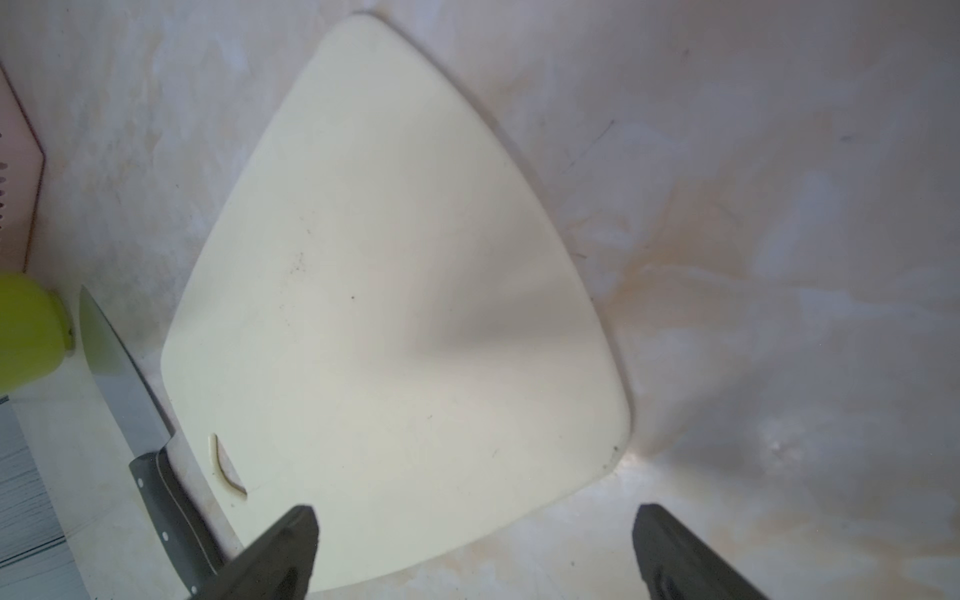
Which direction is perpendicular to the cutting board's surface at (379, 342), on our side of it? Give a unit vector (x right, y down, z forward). (-0.41, 0.19, -0.89)
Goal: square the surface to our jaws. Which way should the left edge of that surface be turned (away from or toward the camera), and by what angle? Turn it 25 degrees toward the camera
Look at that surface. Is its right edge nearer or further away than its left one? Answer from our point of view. Nearer
